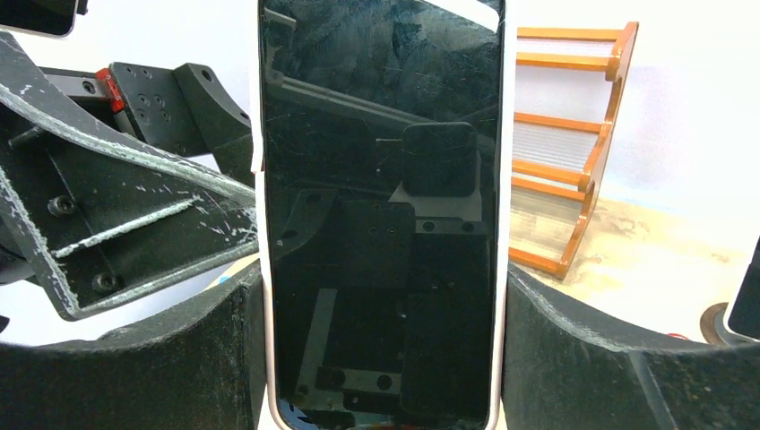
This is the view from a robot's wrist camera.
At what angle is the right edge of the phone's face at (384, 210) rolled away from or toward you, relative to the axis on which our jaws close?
Toward by 4°.
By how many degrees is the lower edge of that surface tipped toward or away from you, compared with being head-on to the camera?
Away by 7°.
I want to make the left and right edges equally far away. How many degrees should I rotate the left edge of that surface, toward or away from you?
Turn it toward me by 4°.
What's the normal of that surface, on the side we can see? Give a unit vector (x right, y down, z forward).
x=-0.09, y=0.14, z=-0.99
